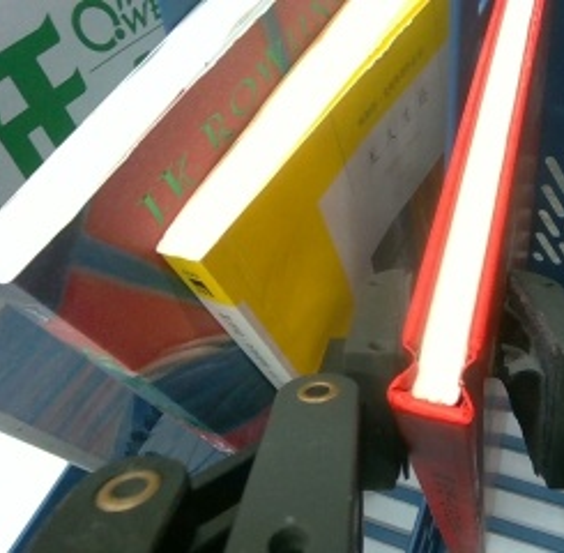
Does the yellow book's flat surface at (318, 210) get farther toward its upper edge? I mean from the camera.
no
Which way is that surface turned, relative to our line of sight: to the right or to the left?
to the right
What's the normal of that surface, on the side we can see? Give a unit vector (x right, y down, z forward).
x=0.76, y=0.29, z=-0.58
